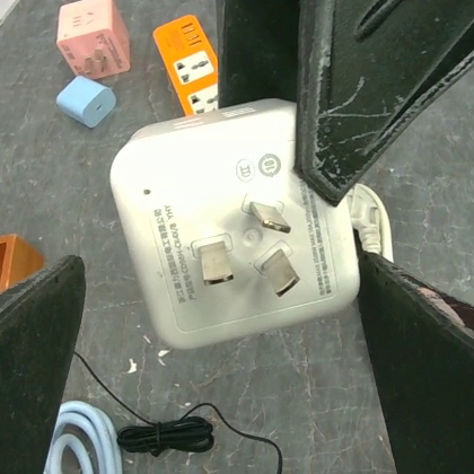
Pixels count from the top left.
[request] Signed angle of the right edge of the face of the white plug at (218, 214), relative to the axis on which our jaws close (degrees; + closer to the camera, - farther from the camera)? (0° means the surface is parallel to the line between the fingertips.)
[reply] -2
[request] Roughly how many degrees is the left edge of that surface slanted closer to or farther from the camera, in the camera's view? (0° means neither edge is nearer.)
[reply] closer by 1°
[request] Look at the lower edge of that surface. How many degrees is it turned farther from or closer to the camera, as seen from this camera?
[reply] farther by 13°
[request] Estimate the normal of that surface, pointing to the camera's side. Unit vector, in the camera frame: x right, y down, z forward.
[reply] [0.06, 0.27, -0.96]
